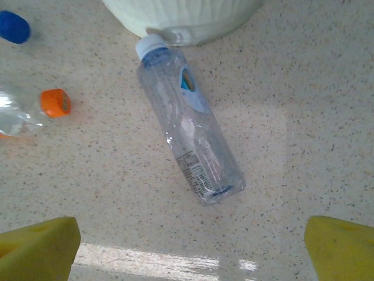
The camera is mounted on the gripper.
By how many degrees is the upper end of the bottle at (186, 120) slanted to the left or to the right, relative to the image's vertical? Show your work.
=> Ends: upper (145, 36); lower (224, 198)
Result: 26° to the left
